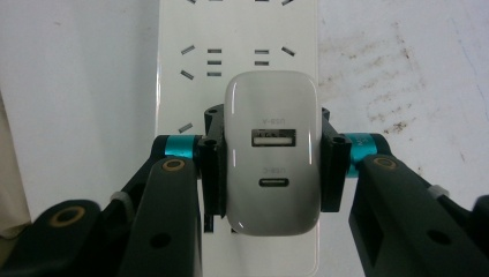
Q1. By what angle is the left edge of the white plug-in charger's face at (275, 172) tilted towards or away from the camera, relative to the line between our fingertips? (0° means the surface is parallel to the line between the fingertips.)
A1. 2° away

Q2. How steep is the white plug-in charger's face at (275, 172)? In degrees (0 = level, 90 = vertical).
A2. 5°

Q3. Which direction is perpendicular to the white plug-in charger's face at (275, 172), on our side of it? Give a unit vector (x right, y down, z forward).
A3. x=-0.02, y=0.02, z=-1.00

